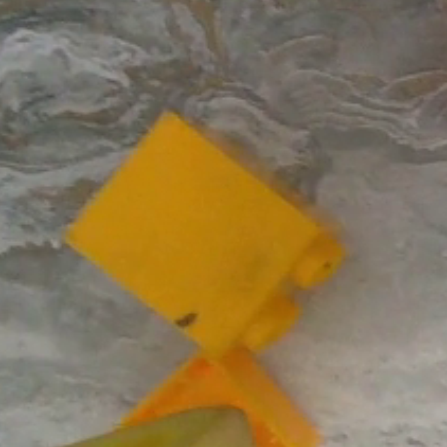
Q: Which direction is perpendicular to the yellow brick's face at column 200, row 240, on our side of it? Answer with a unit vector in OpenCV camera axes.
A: [-0.28, 0.00, -0.96]
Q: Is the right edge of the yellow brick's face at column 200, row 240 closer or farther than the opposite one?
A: closer
